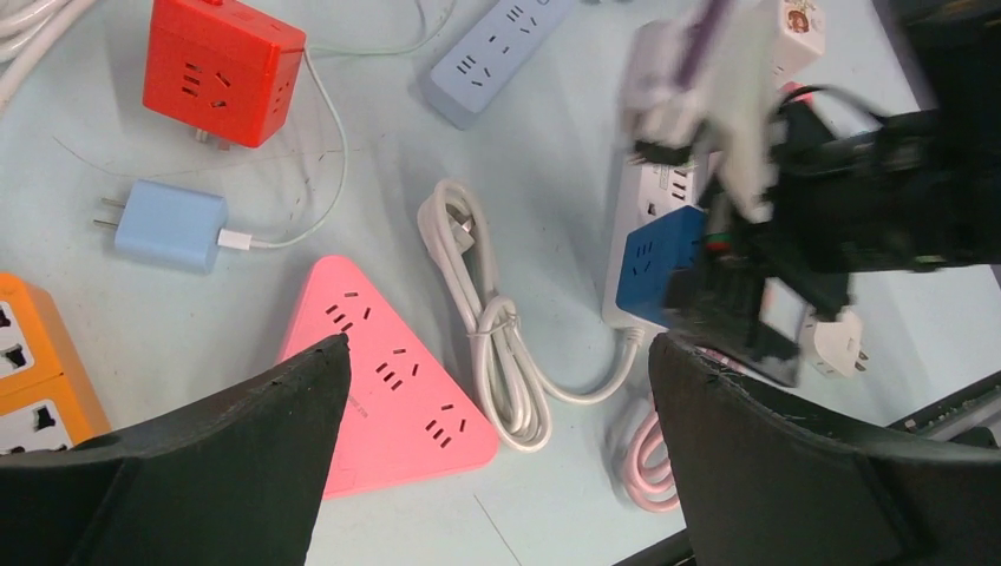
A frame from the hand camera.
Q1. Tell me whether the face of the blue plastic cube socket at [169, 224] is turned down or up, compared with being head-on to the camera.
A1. up

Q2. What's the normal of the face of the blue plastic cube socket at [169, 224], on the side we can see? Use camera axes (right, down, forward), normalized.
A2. x=0.37, y=-0.23, z=-0.90

